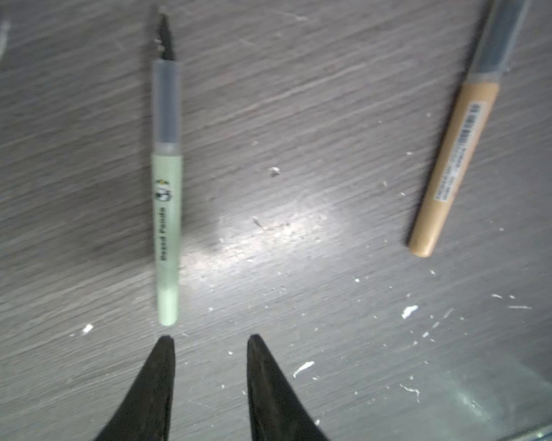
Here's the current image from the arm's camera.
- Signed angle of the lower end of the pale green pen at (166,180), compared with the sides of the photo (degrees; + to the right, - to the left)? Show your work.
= Ends: lower (167,325); upper (166,14)
Result: 0
